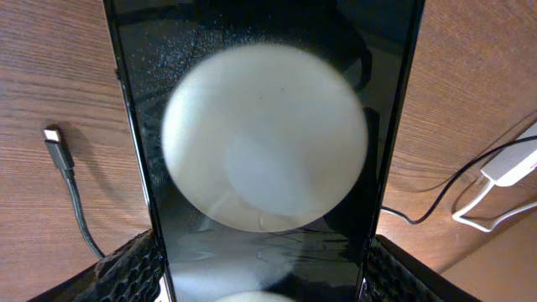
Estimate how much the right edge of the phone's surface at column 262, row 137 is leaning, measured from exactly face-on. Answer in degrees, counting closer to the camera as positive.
0

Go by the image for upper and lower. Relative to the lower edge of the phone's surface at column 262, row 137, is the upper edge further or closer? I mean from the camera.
closer

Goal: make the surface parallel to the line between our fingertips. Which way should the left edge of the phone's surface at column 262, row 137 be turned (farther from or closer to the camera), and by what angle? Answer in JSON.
{"turn": "farther", "degrees": 1}

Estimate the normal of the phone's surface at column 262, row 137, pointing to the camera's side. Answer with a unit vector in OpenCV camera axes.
x=0.02, y=0.42, z=-0.91

